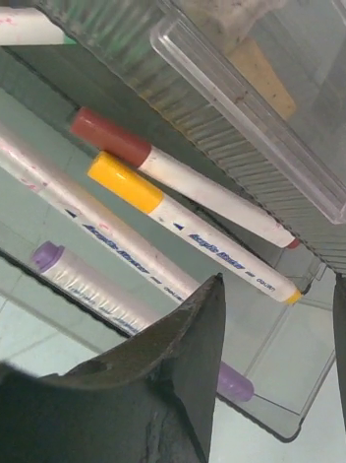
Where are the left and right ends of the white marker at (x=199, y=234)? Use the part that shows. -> (x=93, y=161) and (x=297, y=300)
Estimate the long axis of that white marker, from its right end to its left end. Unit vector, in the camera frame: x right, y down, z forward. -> x=-0.79, y=-0.53, z=-0.31
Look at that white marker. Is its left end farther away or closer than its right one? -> closer
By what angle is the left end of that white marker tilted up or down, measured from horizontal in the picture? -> 34° up
